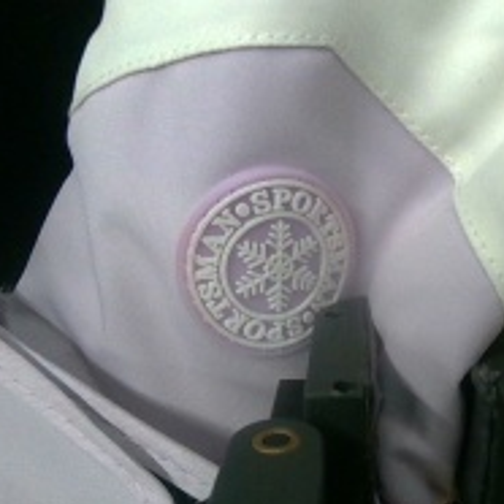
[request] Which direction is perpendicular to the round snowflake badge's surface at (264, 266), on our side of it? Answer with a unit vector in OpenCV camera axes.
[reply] x=-0.03, y=0.31, z=-0.95
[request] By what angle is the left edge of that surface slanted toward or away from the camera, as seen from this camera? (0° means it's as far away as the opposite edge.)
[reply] 0 degrees
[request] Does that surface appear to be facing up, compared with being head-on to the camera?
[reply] no
